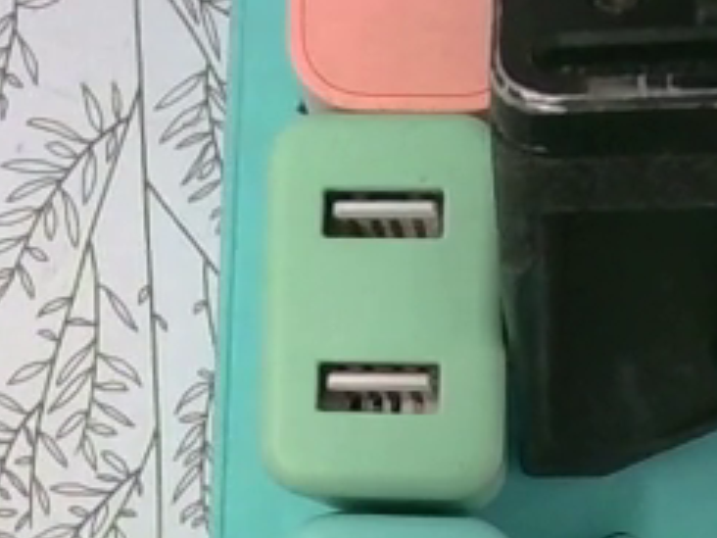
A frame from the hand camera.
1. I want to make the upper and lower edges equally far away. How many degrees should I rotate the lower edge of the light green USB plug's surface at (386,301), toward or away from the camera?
Turn it away from the camera by 16°
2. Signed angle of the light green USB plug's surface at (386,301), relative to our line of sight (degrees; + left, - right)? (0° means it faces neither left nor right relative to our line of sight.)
3
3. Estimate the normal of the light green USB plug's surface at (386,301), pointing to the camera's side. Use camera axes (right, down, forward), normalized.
(-0.07, -0.31, -0.95)
